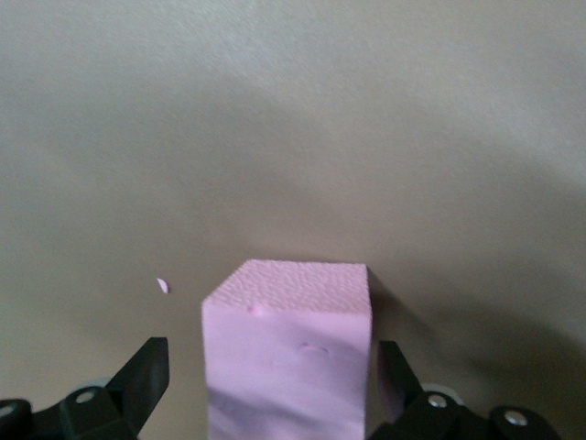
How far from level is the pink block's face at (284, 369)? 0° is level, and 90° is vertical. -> 1 degree.
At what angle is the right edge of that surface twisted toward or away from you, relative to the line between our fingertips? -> Toward by 10 degrees.
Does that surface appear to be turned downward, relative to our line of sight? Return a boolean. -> True
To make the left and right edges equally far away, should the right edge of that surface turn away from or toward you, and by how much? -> Turn it away from me by 14 degrees.
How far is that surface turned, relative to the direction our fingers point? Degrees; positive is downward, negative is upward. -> 5
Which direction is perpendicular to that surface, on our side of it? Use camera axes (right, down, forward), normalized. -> [-0.18, 0.16, -0.97]
